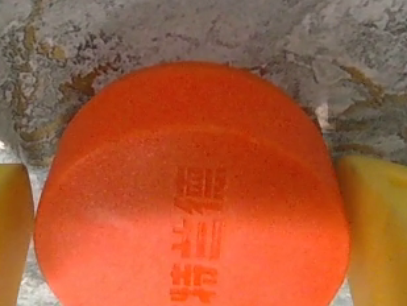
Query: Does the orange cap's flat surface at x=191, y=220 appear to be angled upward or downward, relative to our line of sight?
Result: Down.
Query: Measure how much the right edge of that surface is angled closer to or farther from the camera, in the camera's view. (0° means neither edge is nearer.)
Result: 1 degree farther.
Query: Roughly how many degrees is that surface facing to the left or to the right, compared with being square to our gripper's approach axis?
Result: 1 degree left.
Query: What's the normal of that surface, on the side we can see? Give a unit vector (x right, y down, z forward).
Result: [0.03, 0.57, -0.82]
